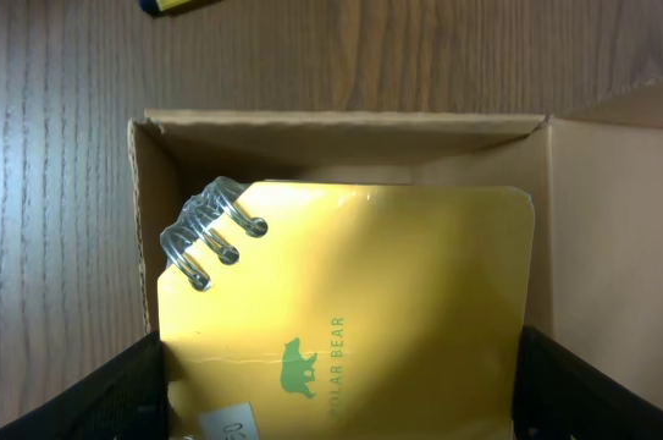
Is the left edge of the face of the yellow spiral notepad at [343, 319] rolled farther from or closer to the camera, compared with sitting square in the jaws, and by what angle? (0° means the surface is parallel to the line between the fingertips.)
Closer by 4 deg
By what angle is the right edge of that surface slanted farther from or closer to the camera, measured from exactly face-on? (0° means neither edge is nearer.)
Farther by 5 deg
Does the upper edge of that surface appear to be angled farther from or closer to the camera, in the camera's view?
Closer
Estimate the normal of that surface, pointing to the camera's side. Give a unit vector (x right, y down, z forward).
x=0.05, y=0.10, z=-0.99
